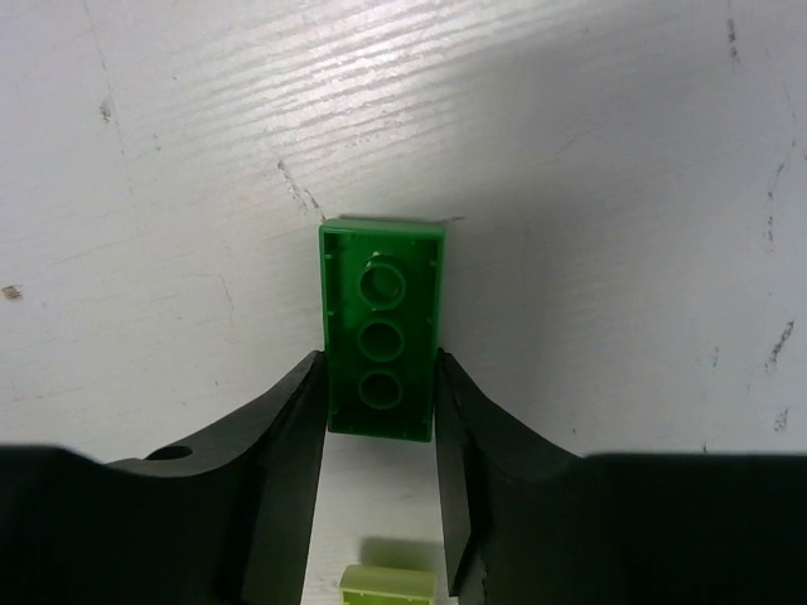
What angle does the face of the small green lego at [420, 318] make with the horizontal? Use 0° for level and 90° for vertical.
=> 2 degrees
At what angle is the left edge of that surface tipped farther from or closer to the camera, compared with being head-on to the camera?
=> Farther by 5 degrees
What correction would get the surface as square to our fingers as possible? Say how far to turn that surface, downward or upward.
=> Turn it down by 29 degrees
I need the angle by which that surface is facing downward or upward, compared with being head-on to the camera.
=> Down by 23 degrees
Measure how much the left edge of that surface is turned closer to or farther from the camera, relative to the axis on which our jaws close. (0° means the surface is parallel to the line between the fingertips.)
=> Farther by 6 degrees
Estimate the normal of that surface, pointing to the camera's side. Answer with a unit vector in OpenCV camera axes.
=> x=-0.11, y=0.36, z=-0.93
